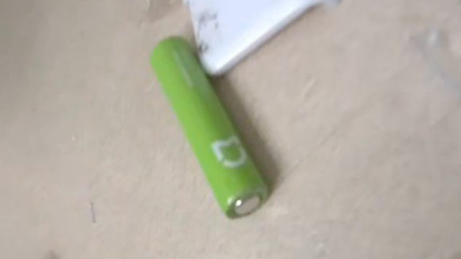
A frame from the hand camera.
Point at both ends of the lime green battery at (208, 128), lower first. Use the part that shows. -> (251, 212) and (163, 41)
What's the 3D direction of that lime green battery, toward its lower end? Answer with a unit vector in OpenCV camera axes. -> (0.42, 0.73, -0.53)
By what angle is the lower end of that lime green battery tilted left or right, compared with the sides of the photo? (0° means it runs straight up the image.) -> right by 27 degrees
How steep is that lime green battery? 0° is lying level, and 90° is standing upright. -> 0 degrees
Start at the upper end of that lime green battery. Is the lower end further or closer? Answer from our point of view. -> closer
